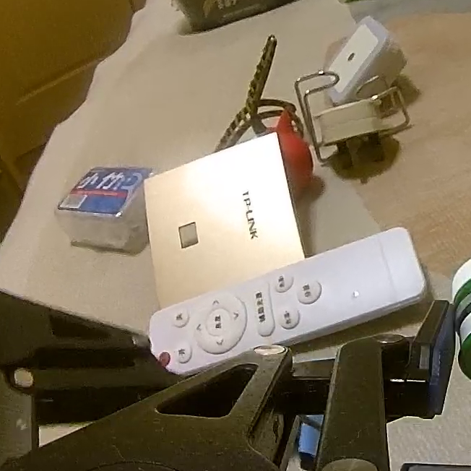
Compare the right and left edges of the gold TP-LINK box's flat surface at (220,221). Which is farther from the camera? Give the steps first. Normal (right, down, forward): [-0.39, -0.35, -0.85]
Result: the left edge
